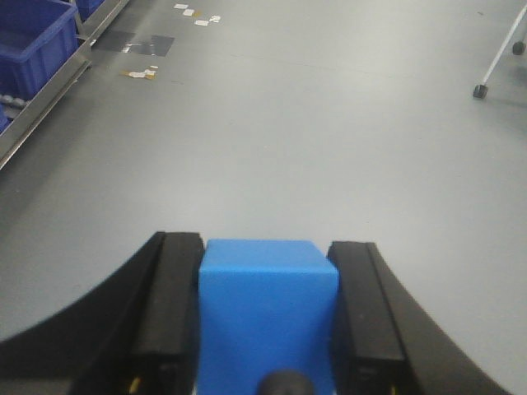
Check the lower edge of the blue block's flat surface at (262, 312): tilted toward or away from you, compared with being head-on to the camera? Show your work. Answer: Normal (right, down, forward): (0.03, 0.26, -0.96)
Result: Away.
